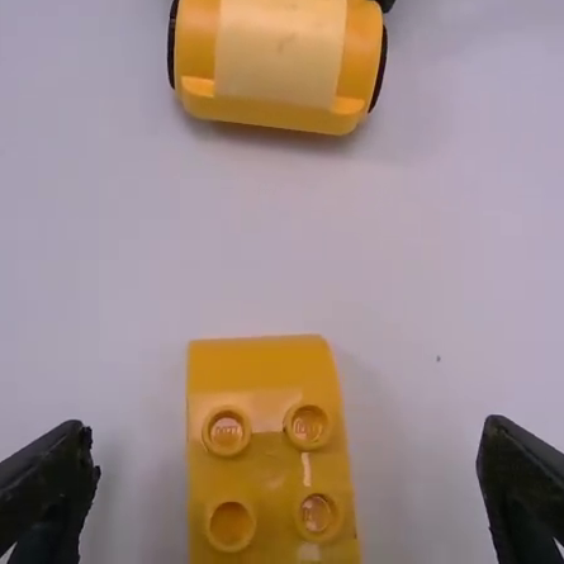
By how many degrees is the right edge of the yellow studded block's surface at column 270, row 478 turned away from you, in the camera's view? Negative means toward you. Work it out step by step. Normal (right, down, forward): (0.10, -0.36, -0.93)
Result: 5
